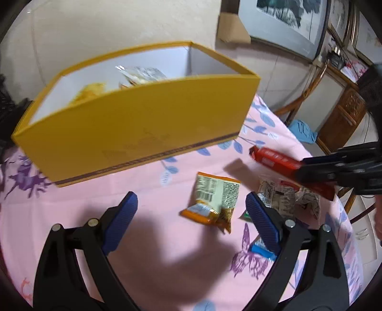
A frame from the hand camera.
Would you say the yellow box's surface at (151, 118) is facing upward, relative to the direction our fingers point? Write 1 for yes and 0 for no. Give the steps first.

Normal (right, down, forward): [0.37, 0.76, -0.53]
Fingers: [-0.01, -0.28, 0.96]
Result: 0

